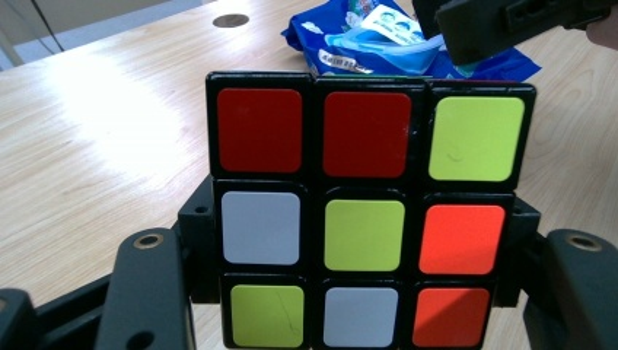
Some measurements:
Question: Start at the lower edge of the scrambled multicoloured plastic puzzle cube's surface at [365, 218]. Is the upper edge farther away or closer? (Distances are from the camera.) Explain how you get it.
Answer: Normal (right, down, forward): [-0.03, 0.27, -0.96]
Result: closer

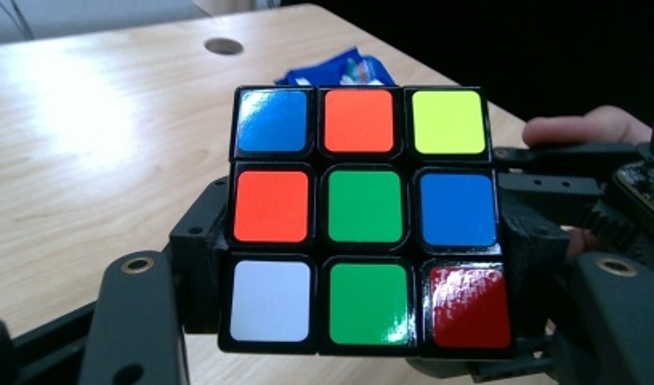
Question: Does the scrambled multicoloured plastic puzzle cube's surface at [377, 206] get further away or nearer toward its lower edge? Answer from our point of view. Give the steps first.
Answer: Normal (right, down, forward): [-0.02, -0.20, -0.98]
Result: nearer

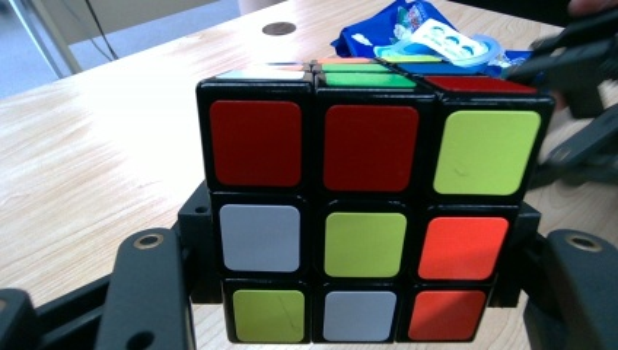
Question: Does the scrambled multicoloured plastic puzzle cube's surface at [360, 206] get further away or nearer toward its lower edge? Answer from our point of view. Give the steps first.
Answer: Normal (right, down, forward): [-0.03, 0.38, -0.92]
Result: further away

